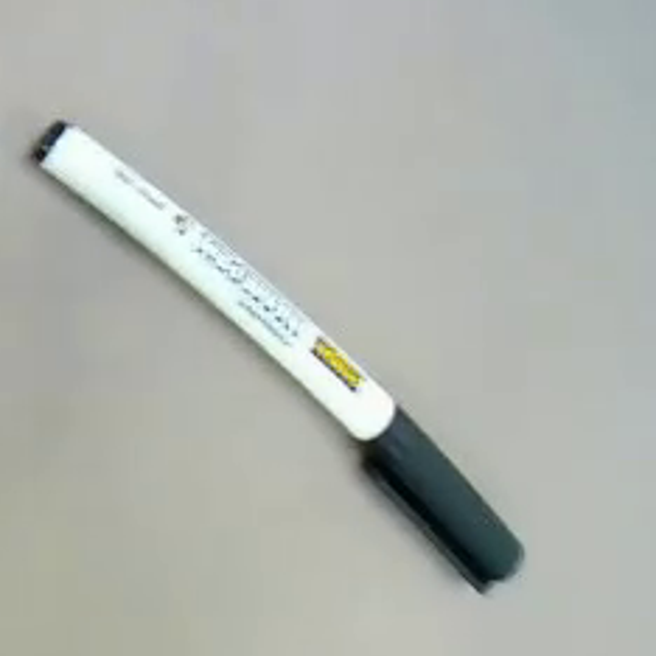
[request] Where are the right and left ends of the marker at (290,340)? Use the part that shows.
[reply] (508,576) and (46,131)
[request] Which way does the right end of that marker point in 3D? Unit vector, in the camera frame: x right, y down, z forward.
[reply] [0.70, 0.66, 0.28]
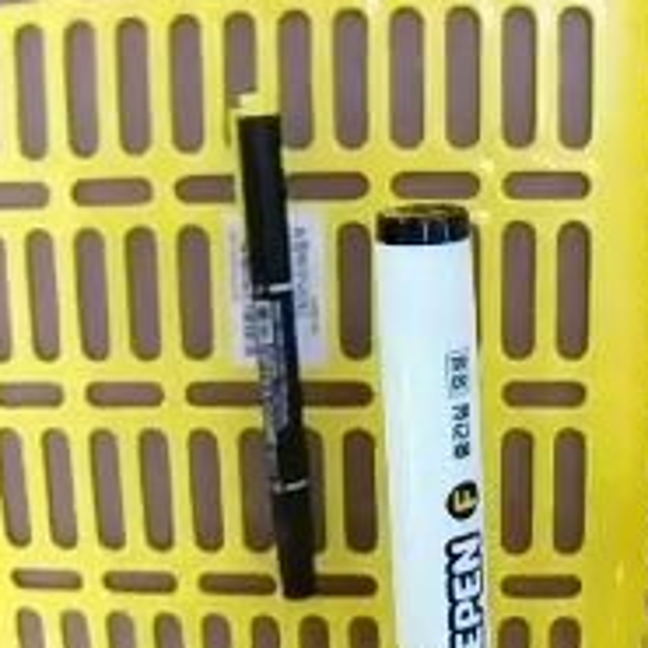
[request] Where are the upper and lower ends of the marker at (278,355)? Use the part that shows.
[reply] (259,112) and (299,598)
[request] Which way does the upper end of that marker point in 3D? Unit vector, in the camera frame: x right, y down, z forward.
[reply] [-0.07, -0.97, -0.22]
